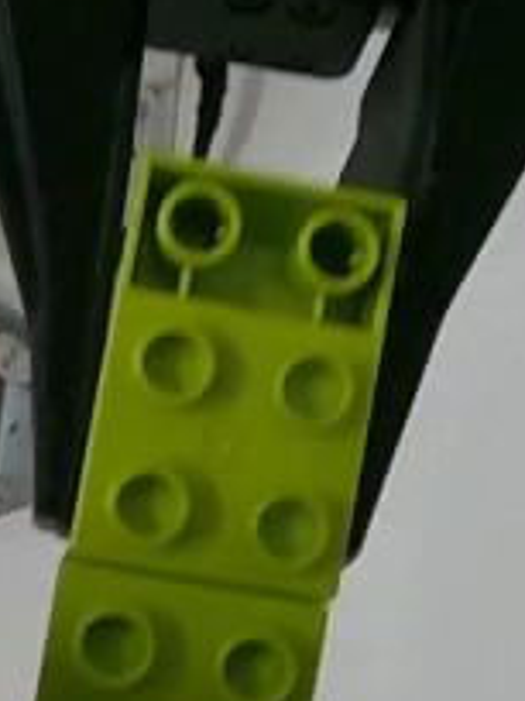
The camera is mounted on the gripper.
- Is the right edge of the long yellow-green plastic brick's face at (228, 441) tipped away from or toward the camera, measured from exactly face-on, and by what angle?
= 7° away from the camera
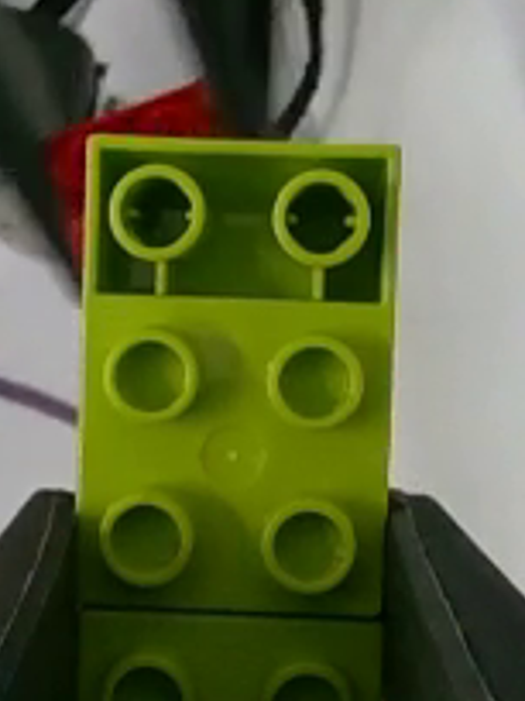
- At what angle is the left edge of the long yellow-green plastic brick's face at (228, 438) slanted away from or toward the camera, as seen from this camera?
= 4° away from the camera
